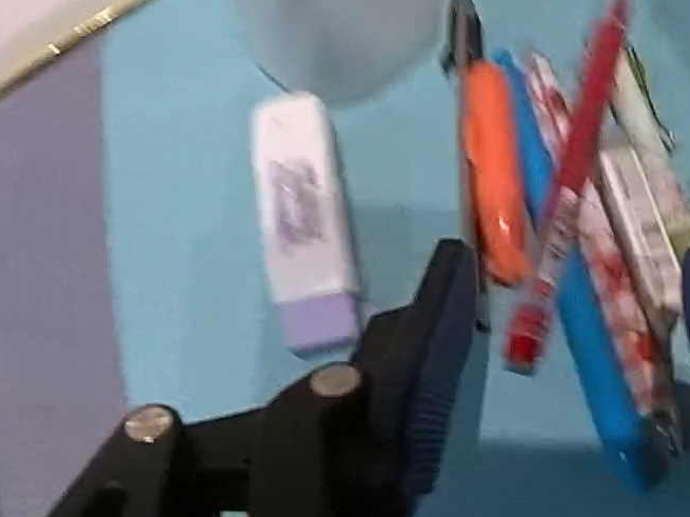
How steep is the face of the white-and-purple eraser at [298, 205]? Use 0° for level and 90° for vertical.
6°
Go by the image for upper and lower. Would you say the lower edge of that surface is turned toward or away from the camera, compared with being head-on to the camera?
toward
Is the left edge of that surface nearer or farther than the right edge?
farther
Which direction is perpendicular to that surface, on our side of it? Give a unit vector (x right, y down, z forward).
x=-0.24, y=-0.35, z=-0.90
